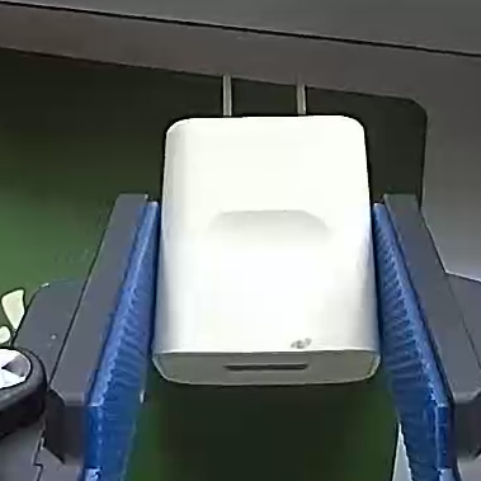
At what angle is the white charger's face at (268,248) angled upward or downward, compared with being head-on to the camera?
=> up by 22°
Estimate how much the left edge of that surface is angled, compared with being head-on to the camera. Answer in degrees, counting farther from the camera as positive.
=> 0
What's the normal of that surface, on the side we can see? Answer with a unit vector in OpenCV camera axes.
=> [-0.04, -0.38, -0.92]
